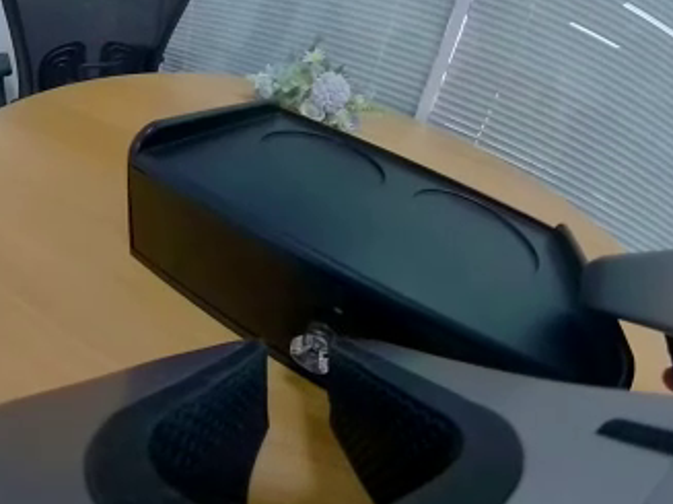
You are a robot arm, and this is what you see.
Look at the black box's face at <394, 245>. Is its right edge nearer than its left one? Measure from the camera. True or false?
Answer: False.
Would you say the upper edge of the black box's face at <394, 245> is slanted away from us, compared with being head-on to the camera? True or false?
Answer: True.
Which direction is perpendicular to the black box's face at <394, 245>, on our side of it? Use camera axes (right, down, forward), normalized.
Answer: (0.29, -0.72, -0.63)
